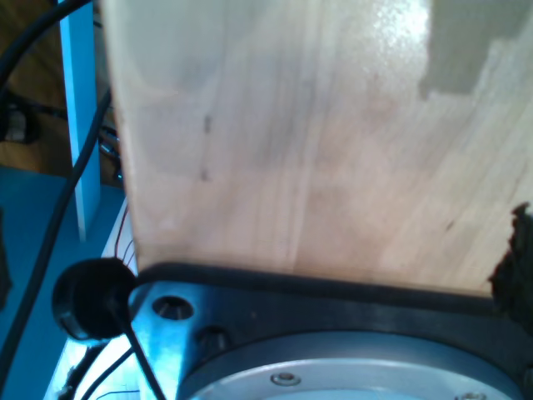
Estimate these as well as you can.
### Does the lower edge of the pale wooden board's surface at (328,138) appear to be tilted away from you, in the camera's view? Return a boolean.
True

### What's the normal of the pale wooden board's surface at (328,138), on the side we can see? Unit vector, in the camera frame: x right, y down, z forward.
x=-0.06, y=0.67, z=-0.74

